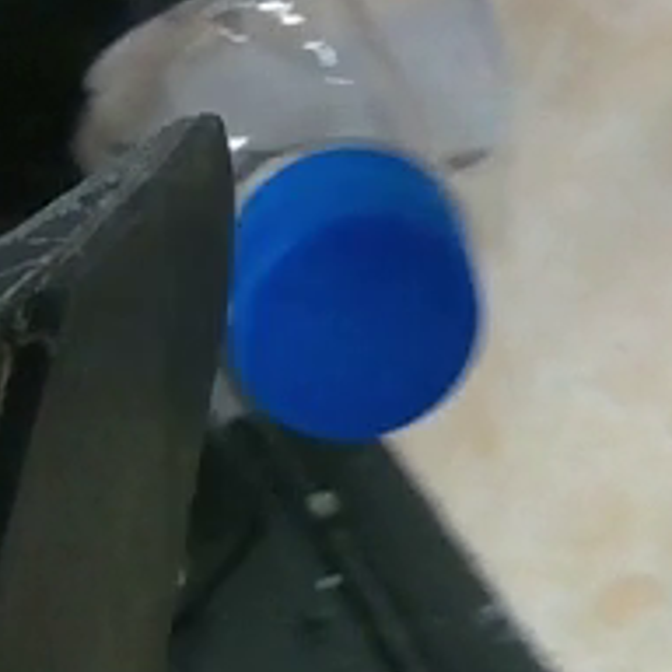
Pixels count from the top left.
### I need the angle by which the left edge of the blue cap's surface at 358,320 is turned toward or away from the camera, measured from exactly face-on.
toward the camera by 7°

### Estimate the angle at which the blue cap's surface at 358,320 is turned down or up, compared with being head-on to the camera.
down by 24°

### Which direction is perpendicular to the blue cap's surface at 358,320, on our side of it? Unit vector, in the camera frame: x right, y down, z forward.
x=0.10, y=0.41, z=-0.91

